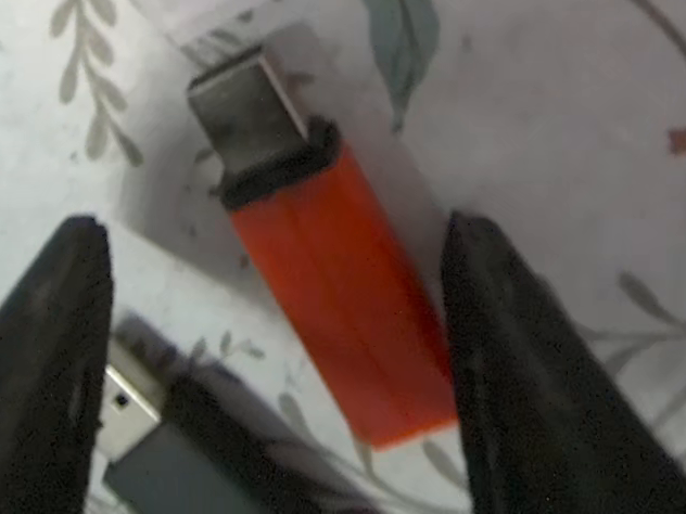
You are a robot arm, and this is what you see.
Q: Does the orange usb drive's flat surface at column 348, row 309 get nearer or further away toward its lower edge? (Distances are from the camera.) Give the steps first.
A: Normal (right, down, forward): [-0.01, 0.64, -0.77]
Result: Further away
